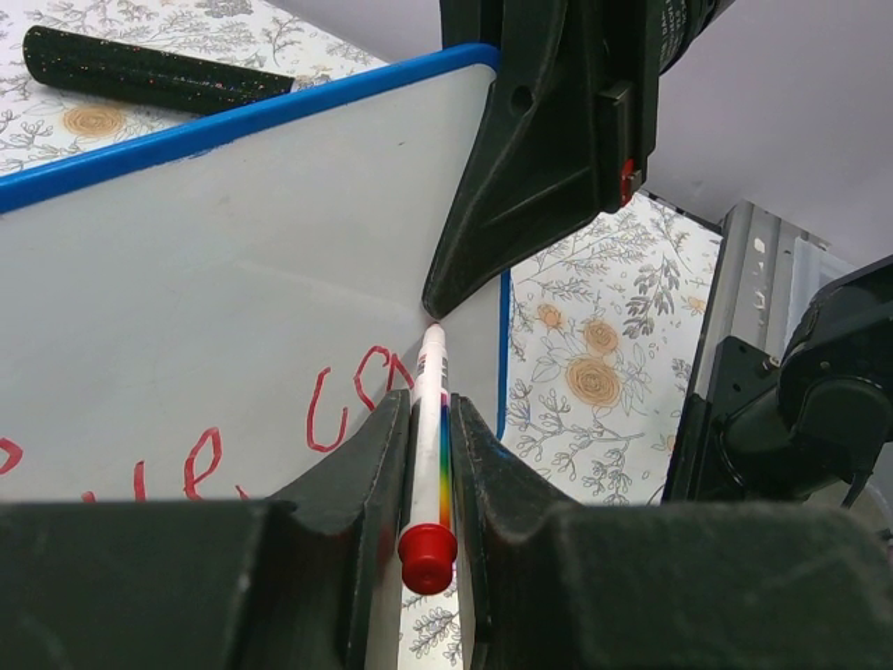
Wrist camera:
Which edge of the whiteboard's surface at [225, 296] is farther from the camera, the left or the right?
The right edge.
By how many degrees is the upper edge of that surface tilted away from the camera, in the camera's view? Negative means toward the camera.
-24
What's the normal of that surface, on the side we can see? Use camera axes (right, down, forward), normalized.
[0.70, 0.42, -0.58]
